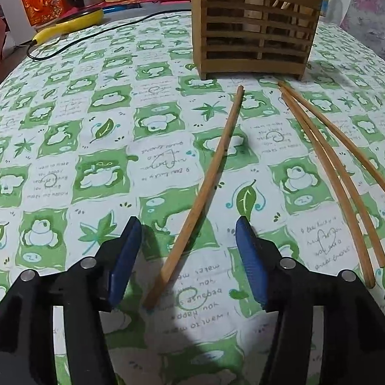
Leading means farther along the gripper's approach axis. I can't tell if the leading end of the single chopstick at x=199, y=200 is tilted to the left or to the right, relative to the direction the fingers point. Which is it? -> To the right.
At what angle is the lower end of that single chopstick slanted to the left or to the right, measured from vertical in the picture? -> 23° to the left.
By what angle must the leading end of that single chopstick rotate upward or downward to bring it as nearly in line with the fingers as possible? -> Turn it 37° downward.
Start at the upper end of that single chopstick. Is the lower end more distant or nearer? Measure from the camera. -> Nearer.
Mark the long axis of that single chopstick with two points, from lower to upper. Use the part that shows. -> x=149, y=310 and x=245, y=87
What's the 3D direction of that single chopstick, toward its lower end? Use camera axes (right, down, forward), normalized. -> (-0.36, 0.79, -0.49)
